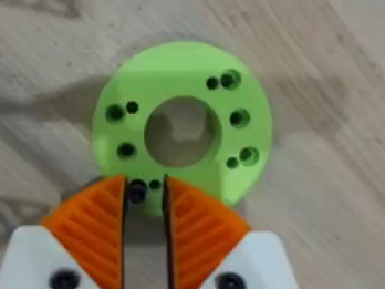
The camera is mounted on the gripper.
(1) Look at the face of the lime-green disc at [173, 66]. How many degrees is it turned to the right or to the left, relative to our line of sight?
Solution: to the right by 7°
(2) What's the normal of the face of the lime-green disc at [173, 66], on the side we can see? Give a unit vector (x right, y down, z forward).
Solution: [0.17, 0.11, -0.98]
